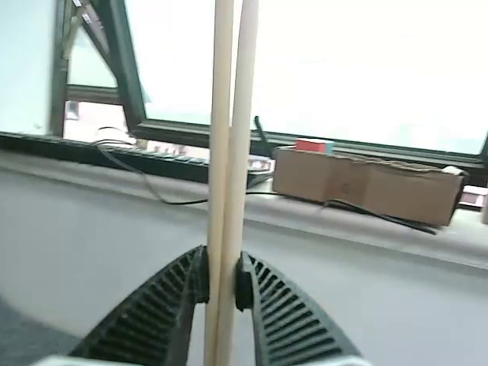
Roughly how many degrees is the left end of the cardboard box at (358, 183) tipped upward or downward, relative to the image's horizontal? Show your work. Ends: left (272, 167); right (459, 202)
Result: 11 deg upward
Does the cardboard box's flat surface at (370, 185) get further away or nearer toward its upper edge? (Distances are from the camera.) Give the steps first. Normal (right, down, forward): x=-0.44, y=0.19, z=-0.88
Result: Nearer
